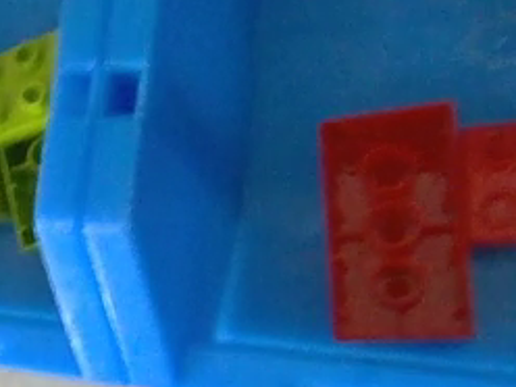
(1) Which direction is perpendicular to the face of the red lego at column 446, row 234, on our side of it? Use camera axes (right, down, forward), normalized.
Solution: x=-0.11, y=-0.18, z=-0.98
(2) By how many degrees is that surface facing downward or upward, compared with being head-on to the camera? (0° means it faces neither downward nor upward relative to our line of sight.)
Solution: Up by 8°.
